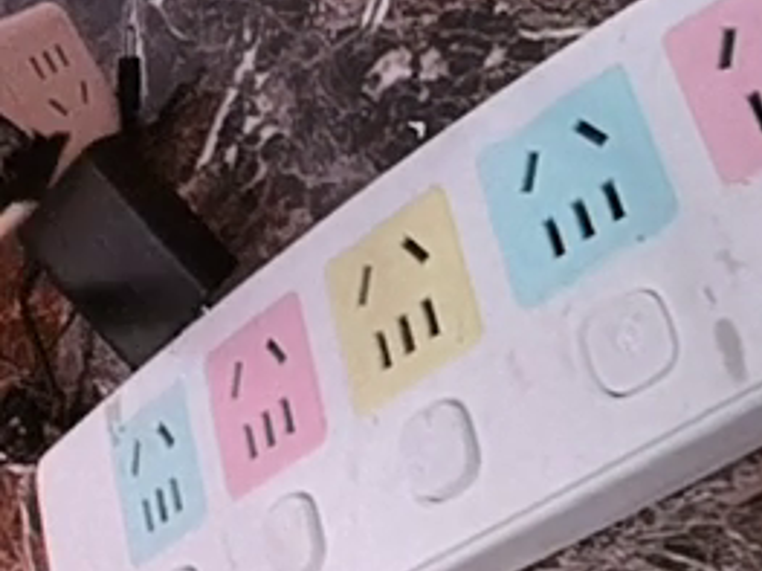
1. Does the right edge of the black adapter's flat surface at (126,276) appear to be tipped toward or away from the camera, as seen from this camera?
Toward.
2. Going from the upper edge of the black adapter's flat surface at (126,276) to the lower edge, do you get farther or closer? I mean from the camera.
Farther.
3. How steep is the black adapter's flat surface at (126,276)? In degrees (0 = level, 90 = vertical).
34°.
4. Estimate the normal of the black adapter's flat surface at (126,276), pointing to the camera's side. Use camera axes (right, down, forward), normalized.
[-0.36, 0.20, -0.91]
